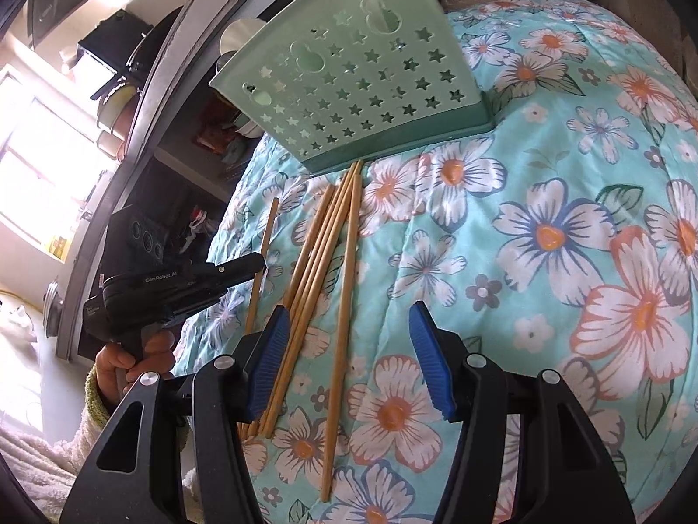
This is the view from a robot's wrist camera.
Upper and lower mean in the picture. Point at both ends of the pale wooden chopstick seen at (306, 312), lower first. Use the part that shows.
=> (265, 437) and (350, 186)
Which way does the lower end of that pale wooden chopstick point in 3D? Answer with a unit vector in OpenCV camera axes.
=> (-0.30, 0.93, -0.21)
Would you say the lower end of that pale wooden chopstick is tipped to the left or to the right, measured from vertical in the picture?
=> Left
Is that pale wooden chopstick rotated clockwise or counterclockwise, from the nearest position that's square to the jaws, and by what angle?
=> CW by 20 degrees
